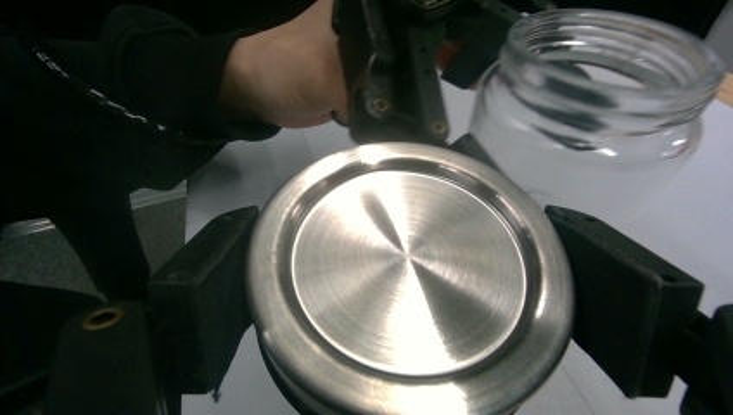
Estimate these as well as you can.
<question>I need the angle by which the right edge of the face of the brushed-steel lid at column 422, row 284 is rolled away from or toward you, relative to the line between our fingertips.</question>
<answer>1 deg toward</answer>
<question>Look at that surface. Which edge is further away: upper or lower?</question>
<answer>Upper</answer>
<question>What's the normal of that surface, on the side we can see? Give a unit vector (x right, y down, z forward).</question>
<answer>(-0.01, -0.53, -0.85)</answer>
